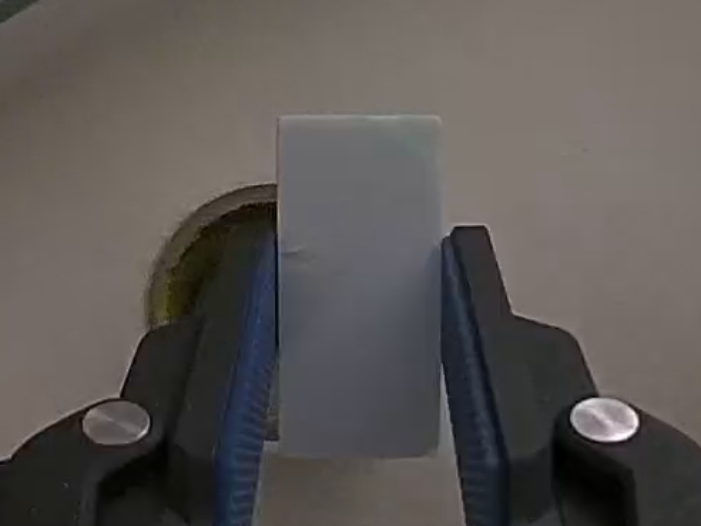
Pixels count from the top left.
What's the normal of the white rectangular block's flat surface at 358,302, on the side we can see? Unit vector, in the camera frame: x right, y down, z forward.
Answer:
x=0.00, y=0.09, z=-1.00
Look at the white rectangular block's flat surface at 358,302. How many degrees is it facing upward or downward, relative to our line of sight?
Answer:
8° down
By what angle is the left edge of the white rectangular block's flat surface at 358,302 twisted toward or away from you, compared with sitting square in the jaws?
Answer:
1° away
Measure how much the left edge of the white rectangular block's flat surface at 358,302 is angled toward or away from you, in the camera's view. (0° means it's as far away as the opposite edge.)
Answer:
1° toward
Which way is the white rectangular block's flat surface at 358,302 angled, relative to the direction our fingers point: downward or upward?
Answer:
up
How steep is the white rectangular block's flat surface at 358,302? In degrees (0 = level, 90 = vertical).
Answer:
15°
